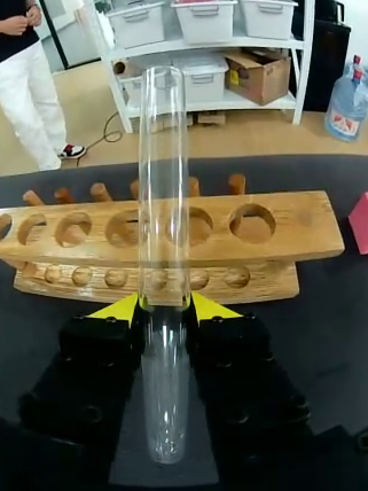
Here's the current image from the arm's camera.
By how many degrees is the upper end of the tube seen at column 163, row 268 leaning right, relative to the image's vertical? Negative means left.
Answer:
-2
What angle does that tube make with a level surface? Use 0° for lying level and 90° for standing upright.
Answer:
25°.
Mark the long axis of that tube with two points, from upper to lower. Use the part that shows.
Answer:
column 159, row 67 and column 173, row 463
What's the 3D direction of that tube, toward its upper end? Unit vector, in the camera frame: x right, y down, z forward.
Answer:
x=-0.04, y=-1.00, z=0.02
